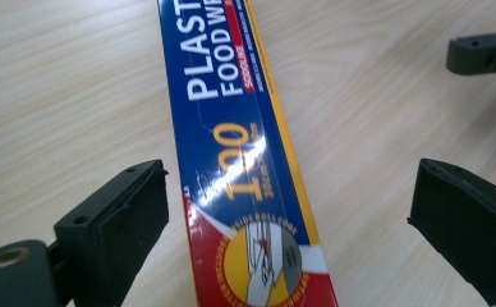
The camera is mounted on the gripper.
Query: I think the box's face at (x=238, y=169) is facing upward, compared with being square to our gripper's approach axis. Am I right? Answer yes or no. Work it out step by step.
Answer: Normal (right, down, forward): (0.12, -0.36, -0.93)
Fingers: (0.05, -0.30, 0.95)
Result: Yes
